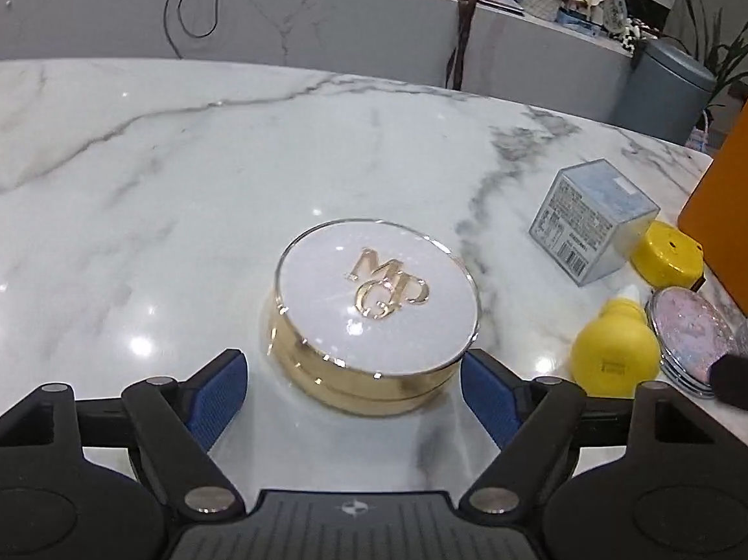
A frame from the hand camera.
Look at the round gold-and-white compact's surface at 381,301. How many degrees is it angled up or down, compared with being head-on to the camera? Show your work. Normal (right, down, forward): x=0.21, y=-0.65, z=-0.73
Result: Up by 39°.
